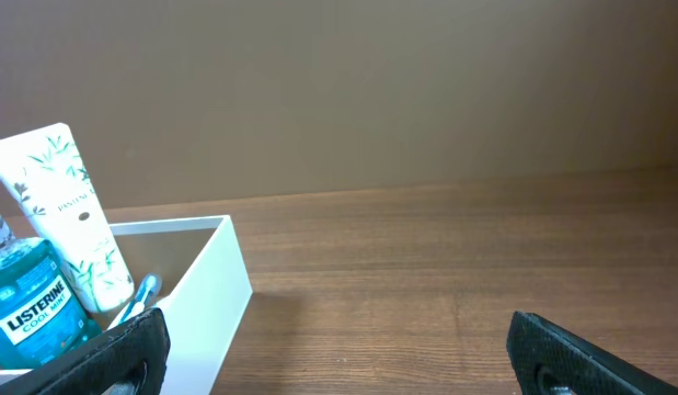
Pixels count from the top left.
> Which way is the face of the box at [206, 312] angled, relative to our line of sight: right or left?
Right.
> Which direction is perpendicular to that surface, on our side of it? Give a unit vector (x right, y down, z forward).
[0.99, -0.06, -0.11]
